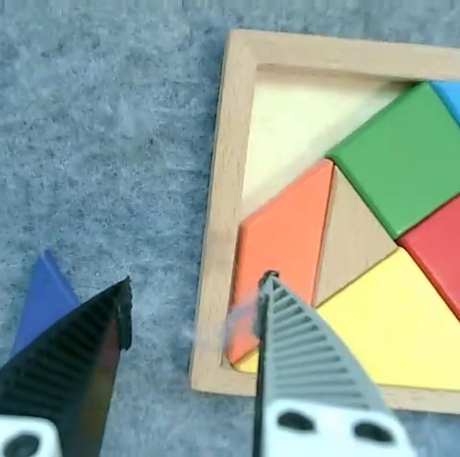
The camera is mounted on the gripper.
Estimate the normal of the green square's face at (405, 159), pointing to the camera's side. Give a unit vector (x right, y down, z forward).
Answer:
(0.15, 0.15, -0.98)
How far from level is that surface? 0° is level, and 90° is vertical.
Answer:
1°.
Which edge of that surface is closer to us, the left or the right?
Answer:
Left.
